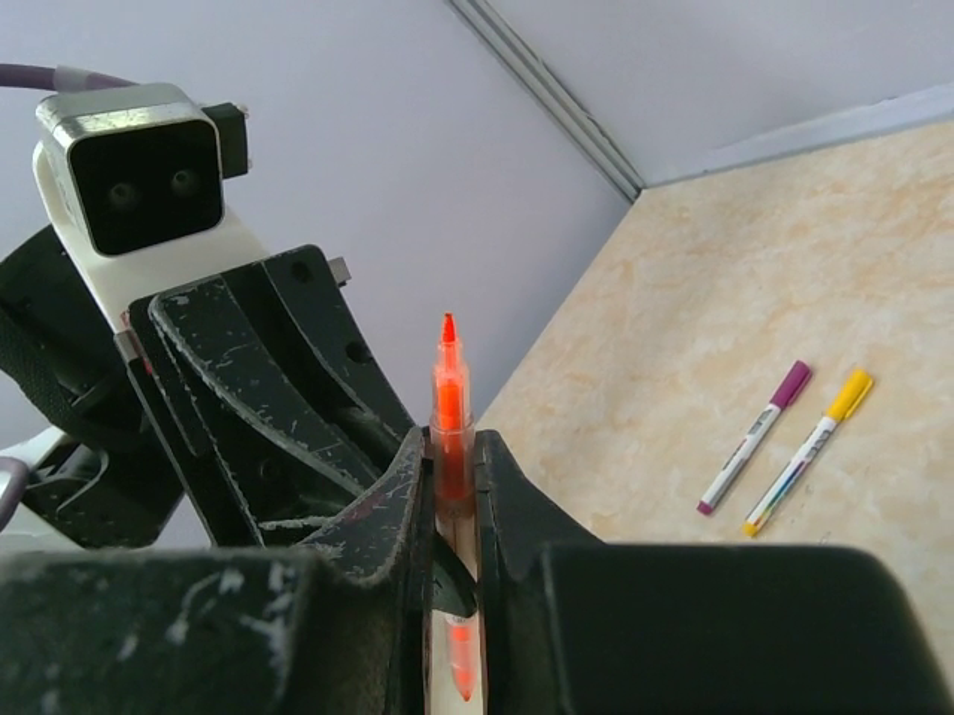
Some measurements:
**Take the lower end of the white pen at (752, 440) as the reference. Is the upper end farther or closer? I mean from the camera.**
Farther.

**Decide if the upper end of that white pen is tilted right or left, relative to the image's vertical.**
Right.

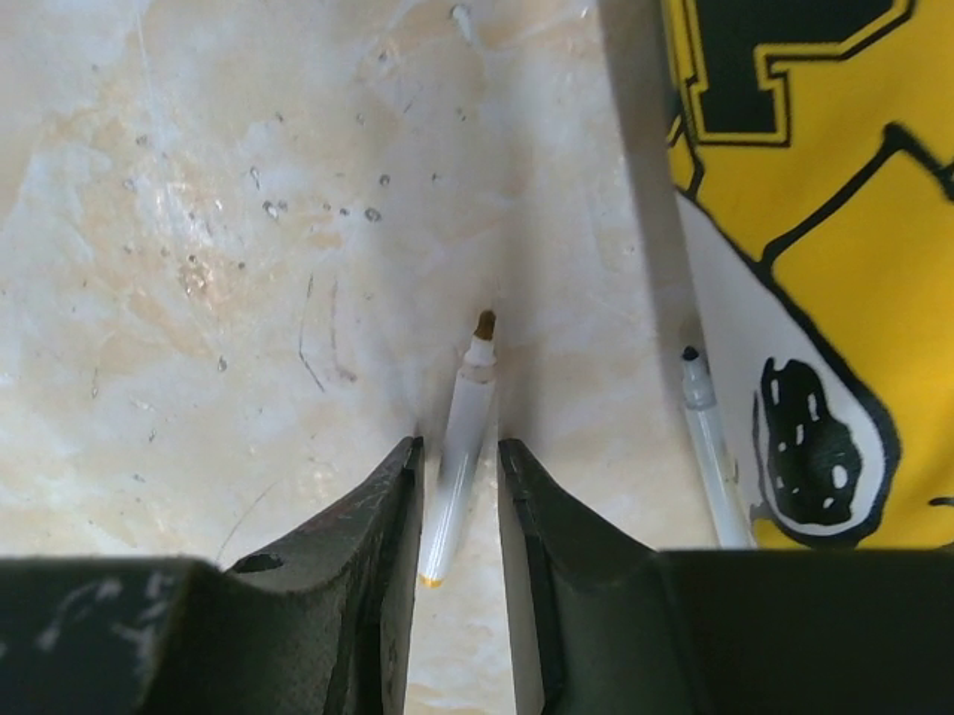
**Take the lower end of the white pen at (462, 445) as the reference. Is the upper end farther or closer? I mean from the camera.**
Closer.

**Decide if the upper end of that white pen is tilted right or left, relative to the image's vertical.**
Right.

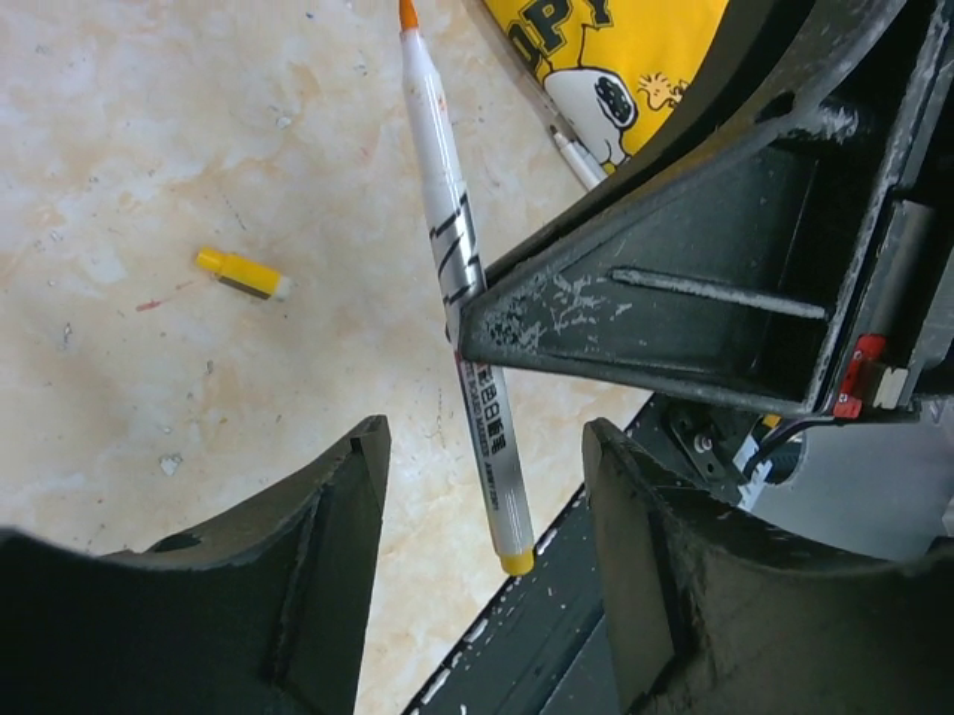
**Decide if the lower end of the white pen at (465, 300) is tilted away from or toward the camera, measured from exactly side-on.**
Away from the camera.

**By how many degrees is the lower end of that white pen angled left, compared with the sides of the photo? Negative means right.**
-11

